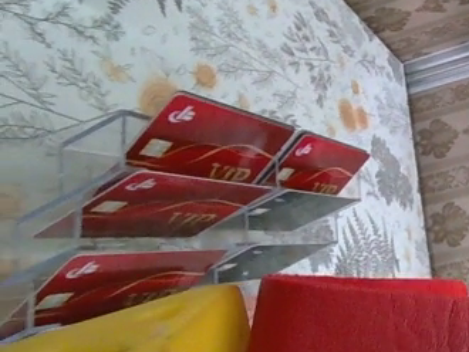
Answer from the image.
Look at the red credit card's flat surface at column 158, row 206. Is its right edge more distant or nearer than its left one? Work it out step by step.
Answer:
Normal (right, down, forward): [0.32, 0.88, -0.37]
Result: More distant
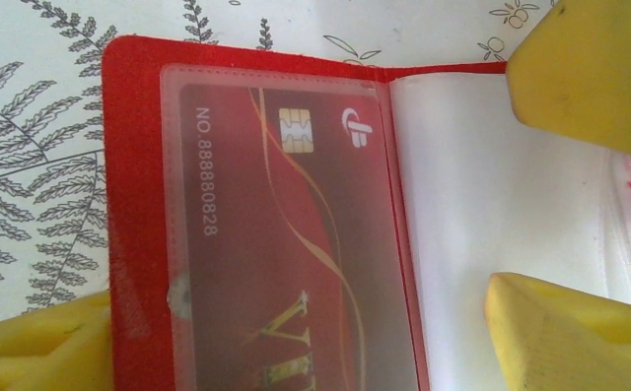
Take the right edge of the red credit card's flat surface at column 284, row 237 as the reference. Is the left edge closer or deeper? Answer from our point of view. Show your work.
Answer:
Normal (right, down, forward): [0.43, -0.10, -0.90]
Result: Closer
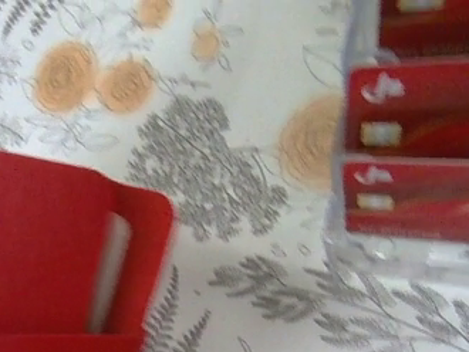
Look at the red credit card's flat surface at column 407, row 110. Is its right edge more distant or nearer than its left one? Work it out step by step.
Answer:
Normal (right, down, forward): [-0.26, 0.69, -0.67]
Result: Nearer
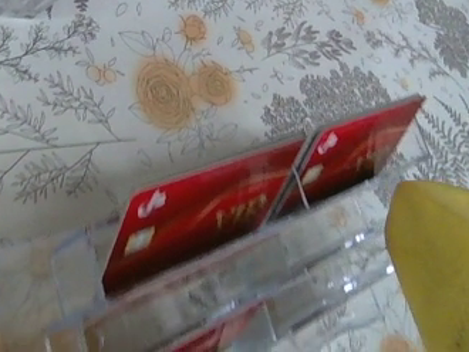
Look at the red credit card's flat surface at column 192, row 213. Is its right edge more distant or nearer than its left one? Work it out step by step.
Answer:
Normal (right, down, forward): [0.64, 0.66, -0.39]
Result: More distant
